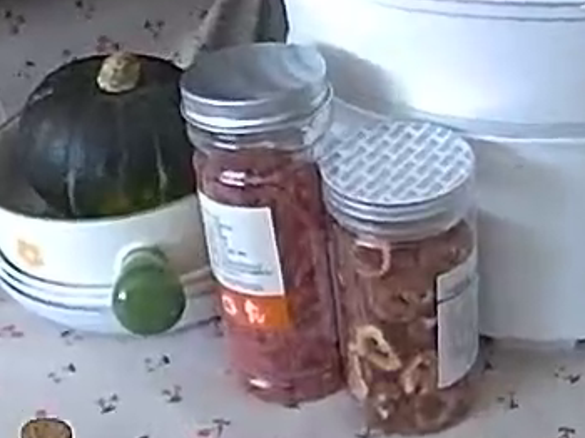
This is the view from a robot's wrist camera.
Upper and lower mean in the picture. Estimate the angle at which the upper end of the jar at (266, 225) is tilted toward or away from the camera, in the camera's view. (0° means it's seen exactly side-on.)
30° toward
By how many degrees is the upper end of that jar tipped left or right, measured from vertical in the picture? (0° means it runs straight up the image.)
8° left
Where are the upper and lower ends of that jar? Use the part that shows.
(240, 45) and (288, 405)
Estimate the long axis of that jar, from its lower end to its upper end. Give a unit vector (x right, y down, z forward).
[-0.09, -0.87, -0.48]
